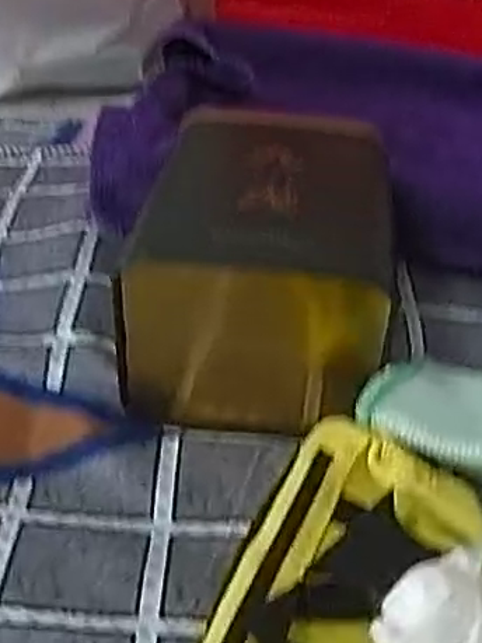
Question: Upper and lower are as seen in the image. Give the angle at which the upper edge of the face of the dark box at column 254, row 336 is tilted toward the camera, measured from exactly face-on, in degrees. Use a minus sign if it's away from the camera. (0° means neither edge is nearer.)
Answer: 36

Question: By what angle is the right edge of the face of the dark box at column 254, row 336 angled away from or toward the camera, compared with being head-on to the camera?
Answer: 7 degrees toward the camera

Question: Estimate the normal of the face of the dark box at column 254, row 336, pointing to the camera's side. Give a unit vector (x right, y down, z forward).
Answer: (-0.10, 0.57, -0.81)

